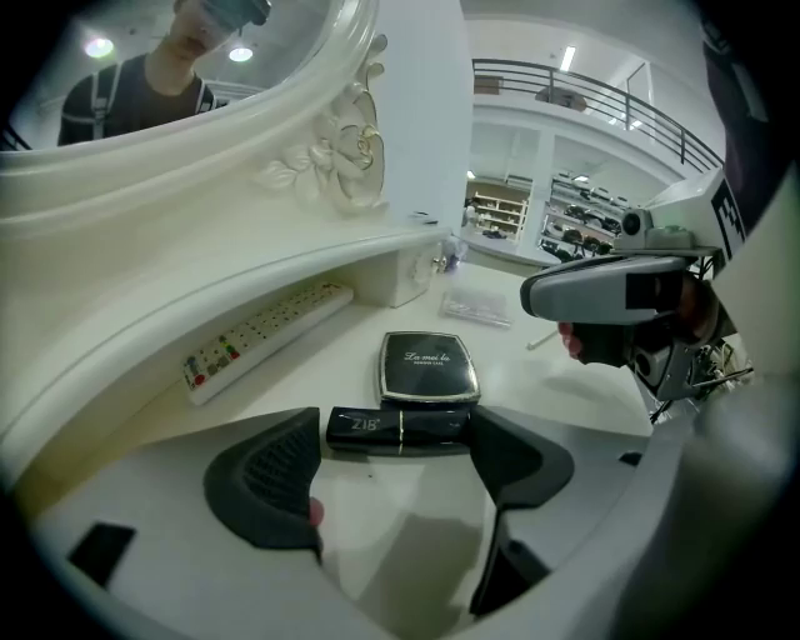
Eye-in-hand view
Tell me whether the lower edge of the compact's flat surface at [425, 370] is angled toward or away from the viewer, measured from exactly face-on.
toward
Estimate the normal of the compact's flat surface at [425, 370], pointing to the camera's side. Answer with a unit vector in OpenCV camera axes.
[0.06, -0.82, -0.57]
